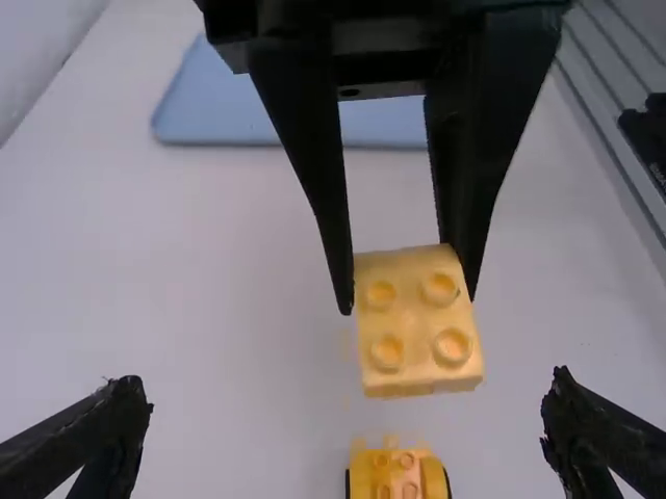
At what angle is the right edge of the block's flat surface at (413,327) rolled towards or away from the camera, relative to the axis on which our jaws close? 7° towards
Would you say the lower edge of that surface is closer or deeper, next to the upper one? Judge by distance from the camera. closer
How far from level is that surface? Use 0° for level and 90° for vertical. 8°
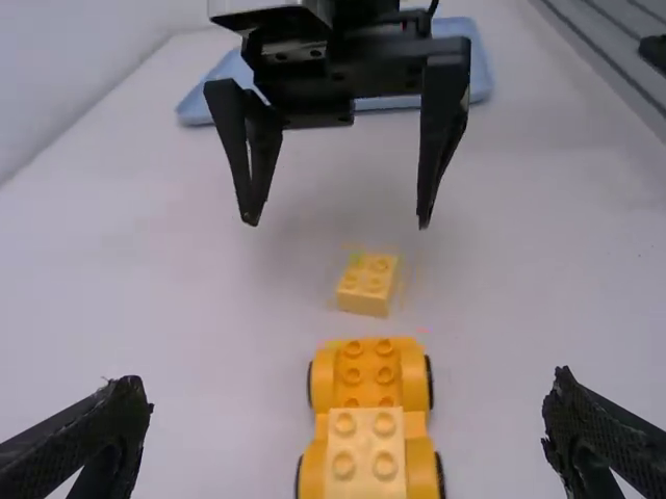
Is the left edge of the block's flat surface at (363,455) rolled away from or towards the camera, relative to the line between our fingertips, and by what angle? 7° away
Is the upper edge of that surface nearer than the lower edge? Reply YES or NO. NO
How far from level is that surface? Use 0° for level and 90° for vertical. 1°
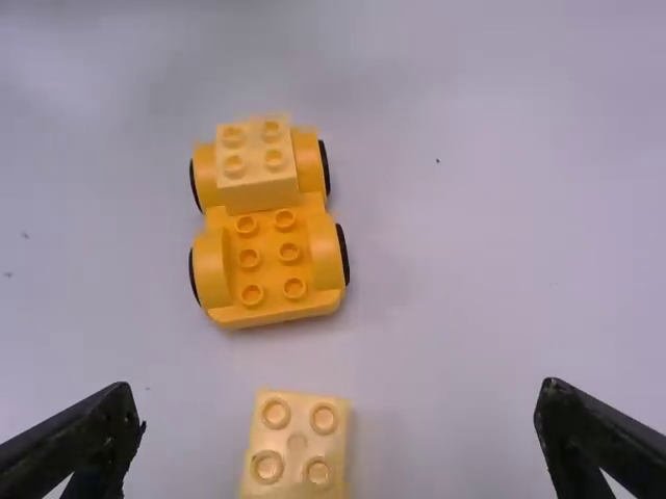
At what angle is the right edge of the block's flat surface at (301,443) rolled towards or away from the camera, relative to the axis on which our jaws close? 3° away
